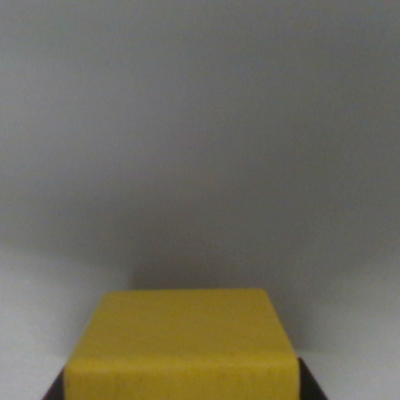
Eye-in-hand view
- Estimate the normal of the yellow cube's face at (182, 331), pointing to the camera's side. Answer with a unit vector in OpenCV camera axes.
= [0.00, -0.99, -0.15]
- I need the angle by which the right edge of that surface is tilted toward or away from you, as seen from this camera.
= 0 deg.
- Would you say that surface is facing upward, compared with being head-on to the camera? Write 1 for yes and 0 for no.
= 1
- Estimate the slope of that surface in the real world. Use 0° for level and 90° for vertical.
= 90 deg.
